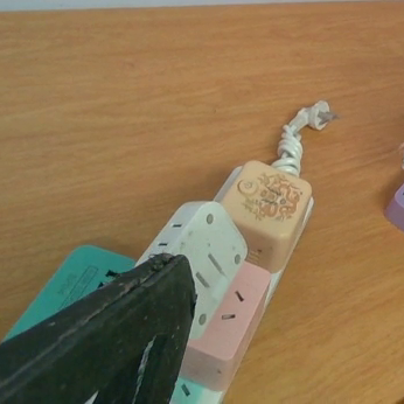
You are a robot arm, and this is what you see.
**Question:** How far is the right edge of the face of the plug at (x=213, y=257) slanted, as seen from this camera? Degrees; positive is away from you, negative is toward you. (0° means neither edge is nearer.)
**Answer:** 50

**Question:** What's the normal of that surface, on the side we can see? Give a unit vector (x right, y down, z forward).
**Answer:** (0.74, 0.02, -0.67)

